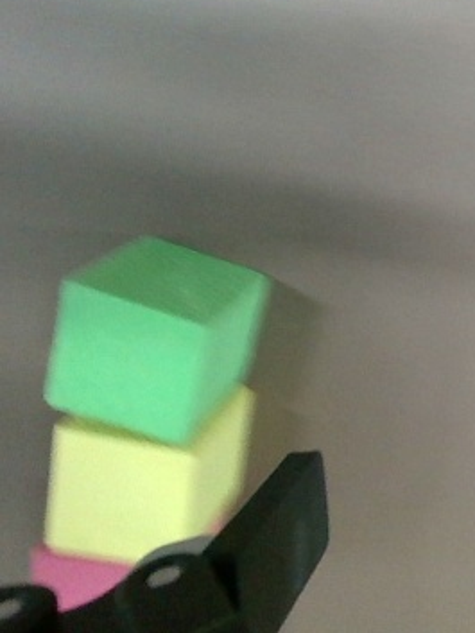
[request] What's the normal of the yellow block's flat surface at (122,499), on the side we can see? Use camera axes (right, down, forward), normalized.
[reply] (-0.39, 0.37, -0.84)
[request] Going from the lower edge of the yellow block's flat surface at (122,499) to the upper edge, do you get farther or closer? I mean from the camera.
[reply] Closer.
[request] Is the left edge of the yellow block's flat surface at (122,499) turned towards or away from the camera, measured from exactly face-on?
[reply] Away.
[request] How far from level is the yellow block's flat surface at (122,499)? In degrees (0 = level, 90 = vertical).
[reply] 3°.
